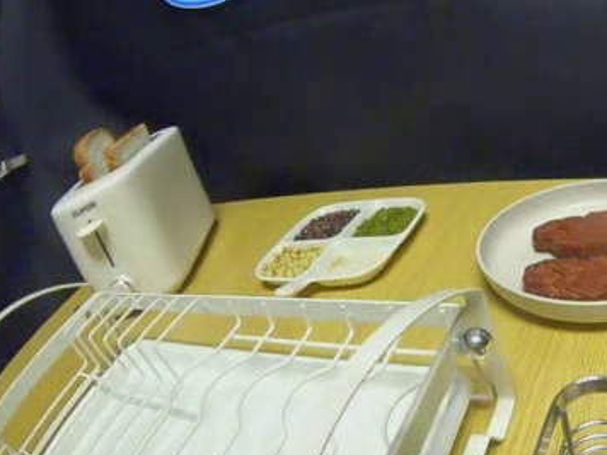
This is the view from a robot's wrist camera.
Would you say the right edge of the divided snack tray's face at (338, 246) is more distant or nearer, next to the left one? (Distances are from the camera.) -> nearer
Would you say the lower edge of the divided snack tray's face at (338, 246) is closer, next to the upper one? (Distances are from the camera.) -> yes
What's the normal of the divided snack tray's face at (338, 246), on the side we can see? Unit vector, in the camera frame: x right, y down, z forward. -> (-0.37, -0.84, -0.39)
